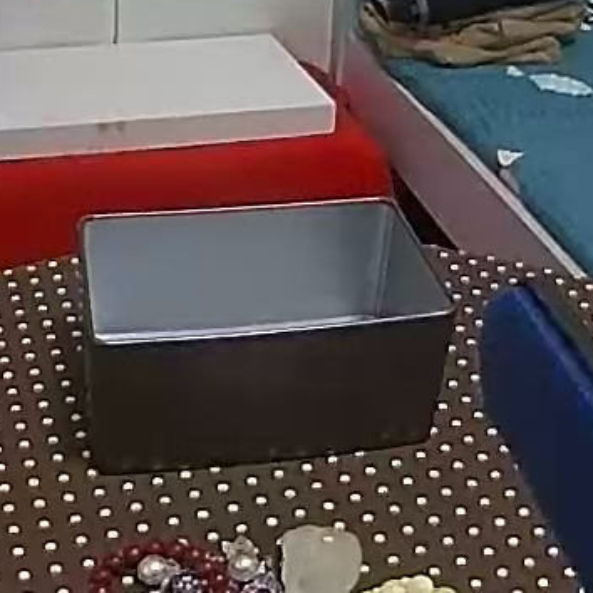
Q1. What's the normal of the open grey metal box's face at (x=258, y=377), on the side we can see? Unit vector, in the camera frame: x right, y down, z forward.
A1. [0.23, 0.56, -0.79]

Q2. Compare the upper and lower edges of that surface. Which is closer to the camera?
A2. Upper

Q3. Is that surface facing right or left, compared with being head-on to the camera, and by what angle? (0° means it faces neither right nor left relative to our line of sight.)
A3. Right by 15 deg

